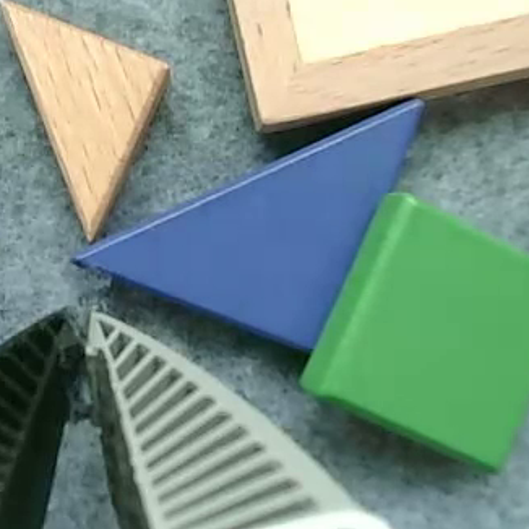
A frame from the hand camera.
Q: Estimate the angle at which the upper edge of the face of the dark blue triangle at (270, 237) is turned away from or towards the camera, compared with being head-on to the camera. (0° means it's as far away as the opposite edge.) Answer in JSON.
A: {"direction": "away", "degrees": 3}
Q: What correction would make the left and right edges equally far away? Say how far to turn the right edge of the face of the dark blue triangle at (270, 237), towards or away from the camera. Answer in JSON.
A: {"turn": "towards", "degrees": 8}
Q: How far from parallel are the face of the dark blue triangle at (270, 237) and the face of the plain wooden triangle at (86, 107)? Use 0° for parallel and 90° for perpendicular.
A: 2°
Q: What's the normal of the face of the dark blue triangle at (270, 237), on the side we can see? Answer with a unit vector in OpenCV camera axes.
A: [0.13, -0.02, -0.99]
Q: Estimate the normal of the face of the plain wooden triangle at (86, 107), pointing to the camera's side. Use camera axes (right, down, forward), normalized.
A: [0.16, 0.01, -0.99]
